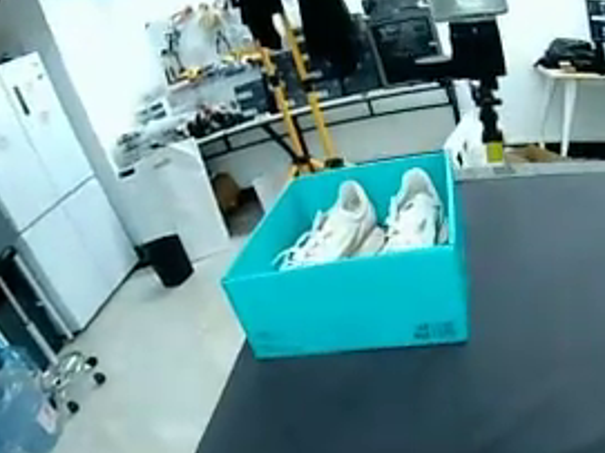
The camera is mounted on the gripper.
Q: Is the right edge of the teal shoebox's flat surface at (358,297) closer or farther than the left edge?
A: Closer
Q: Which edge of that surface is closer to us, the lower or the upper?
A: Upper
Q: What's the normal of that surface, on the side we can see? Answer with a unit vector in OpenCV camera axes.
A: x=-0.23, y=0.46, z=-0.86
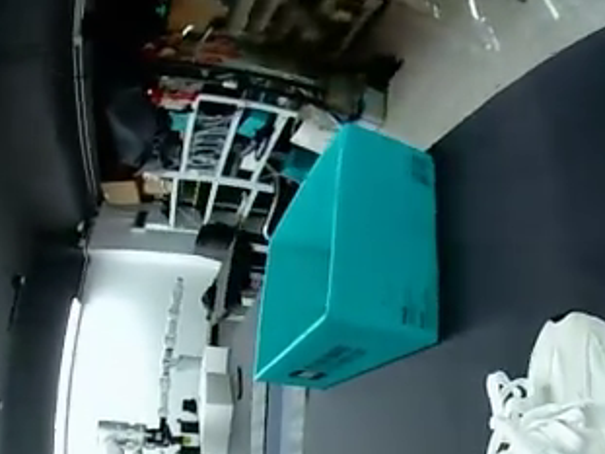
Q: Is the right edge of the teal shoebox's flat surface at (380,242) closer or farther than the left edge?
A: Farther
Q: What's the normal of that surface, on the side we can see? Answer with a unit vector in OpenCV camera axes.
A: x=0.34, y=-0.49, z=-0.81
